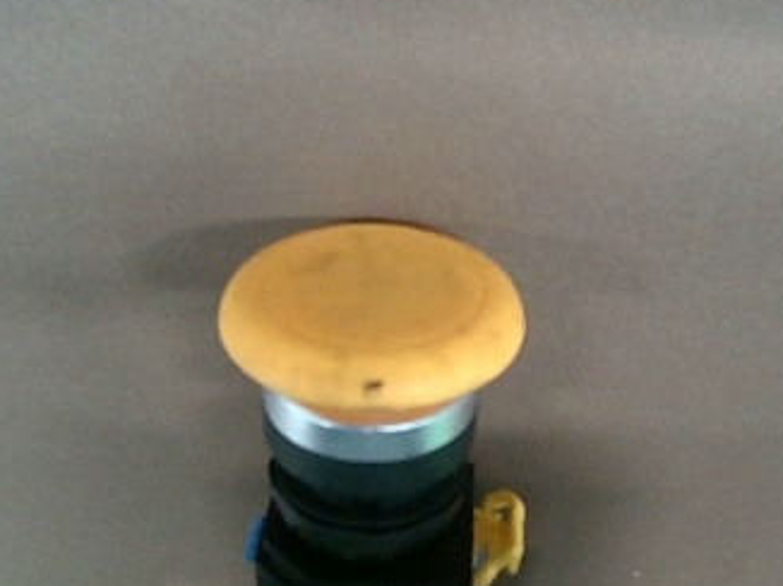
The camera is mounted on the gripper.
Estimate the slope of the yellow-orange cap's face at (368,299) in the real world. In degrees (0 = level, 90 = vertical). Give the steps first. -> Normal (right, down, forward): (-0.02, -0.82, -0.57)
Up: (-0.08, 0.46, -0.88)
Result: 83°.
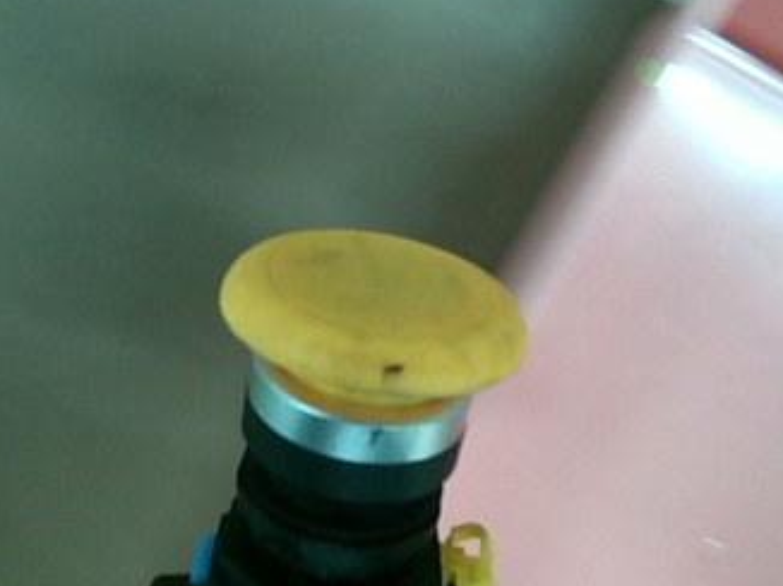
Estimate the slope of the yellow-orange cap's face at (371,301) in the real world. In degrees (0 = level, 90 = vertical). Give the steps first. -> Normal (right, down, forward): (0.14, -0.84, -0.52)
Up: (-0.08, 0.27, -0.96)
Result: 75°.
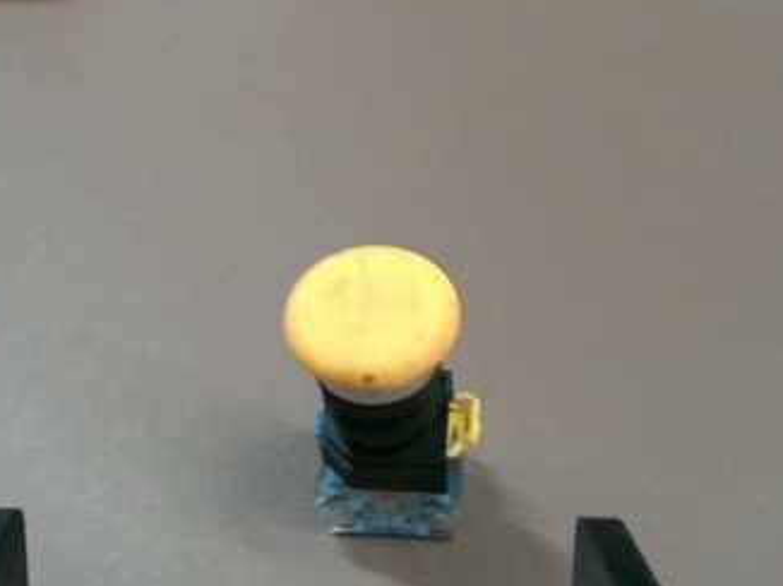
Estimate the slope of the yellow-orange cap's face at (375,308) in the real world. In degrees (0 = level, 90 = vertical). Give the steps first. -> Normal (right, down, forward): (-0.11, -0.63, -0.77)
Up: (-0.09, -0.66, -0.75)
Result: 2°.
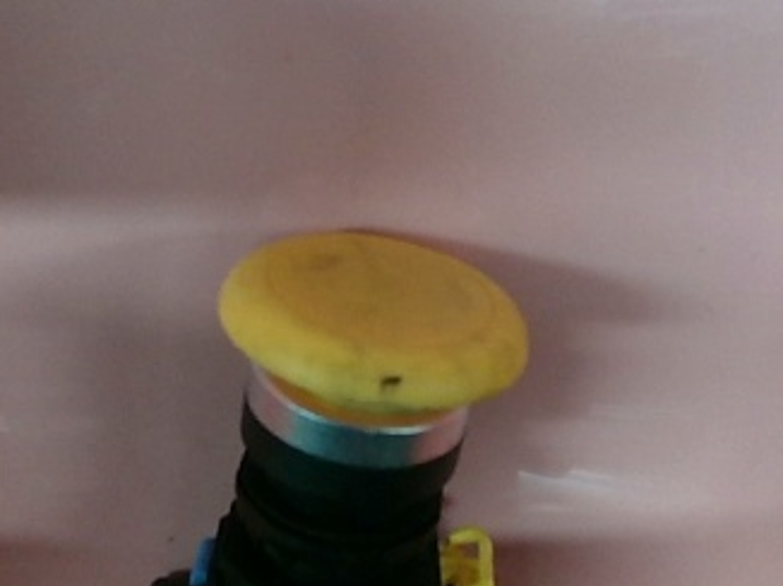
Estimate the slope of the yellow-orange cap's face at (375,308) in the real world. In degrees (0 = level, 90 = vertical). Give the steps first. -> Normal (right, down, forward): (0.11, -0.72, -0.68)
Up: (-0.02, 0.36, -0.93)
Result: 68°.
